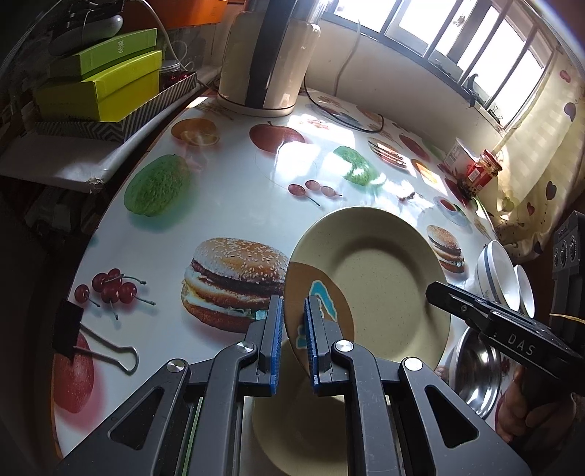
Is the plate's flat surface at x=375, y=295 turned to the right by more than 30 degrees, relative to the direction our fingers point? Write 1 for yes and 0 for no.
0

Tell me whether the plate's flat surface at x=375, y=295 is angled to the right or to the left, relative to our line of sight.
Right.

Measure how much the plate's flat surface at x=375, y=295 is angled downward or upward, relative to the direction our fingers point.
Up by 35 degrees.

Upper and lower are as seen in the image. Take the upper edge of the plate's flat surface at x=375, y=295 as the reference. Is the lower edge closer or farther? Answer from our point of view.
Closer.

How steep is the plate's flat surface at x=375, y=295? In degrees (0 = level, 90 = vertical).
11 degrees.

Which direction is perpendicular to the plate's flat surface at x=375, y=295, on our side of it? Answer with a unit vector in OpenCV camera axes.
x=0.26, y=-0.36, z=-0.90

